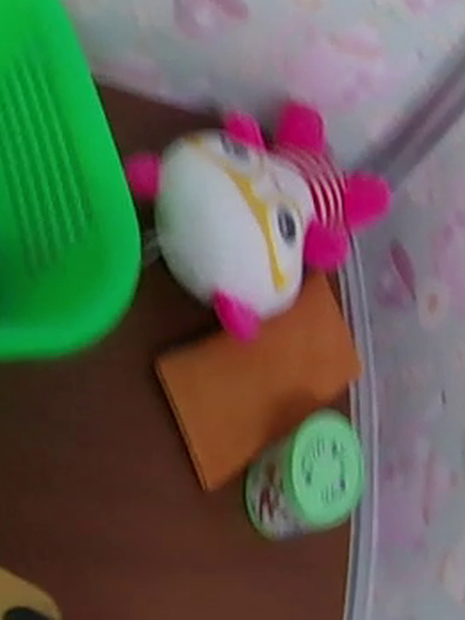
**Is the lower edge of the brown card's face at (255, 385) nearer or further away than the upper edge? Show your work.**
Normal (right, down, forward): [0.57, -0.25, -0.78]
Result: Nearer

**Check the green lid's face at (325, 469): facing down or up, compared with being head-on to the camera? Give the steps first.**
Normal (right, down, forward): [0.58, -0.30, -0.76]
Result: Up

